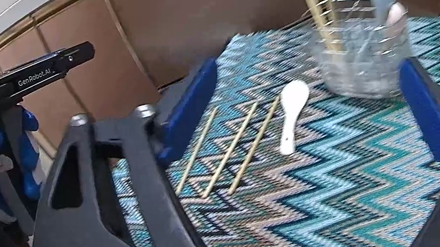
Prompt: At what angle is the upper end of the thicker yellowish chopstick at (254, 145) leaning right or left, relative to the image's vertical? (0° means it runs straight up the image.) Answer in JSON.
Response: {"direction": "right", "degrees": 27}

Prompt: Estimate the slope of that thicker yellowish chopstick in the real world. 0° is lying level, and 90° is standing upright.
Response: 0°

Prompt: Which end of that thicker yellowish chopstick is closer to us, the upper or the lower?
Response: Lower

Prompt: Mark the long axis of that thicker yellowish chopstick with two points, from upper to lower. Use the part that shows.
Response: (279, 95) and (229, 194)

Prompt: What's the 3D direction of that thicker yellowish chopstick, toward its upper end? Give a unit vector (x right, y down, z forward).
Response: [0.49, -0.76, 0.43]

